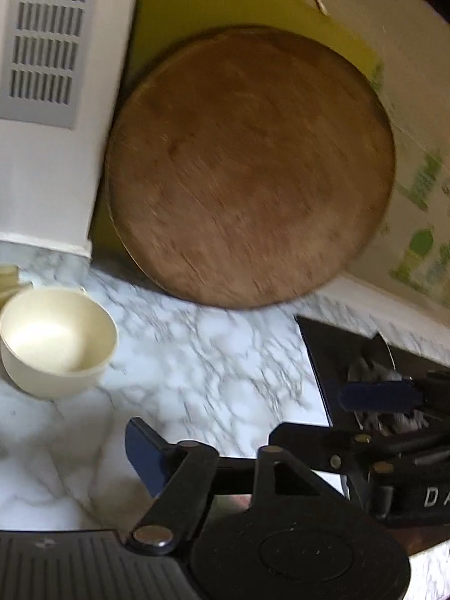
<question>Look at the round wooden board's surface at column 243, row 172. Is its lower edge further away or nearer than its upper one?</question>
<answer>further away</answer>
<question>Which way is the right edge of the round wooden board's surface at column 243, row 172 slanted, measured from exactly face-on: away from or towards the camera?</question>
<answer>away</answer>
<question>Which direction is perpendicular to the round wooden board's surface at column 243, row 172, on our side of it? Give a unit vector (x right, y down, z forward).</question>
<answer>x=0.23, y=0.70, z=-0.67</answer>
